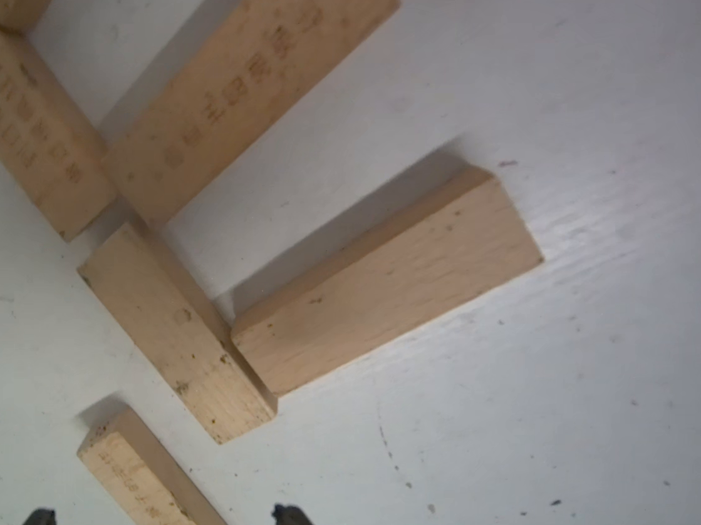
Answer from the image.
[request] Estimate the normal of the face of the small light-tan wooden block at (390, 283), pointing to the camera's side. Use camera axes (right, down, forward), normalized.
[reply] x=0.09, y=0.32, z=-0.94
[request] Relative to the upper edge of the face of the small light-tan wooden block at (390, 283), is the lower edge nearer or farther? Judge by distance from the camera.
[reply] Farther
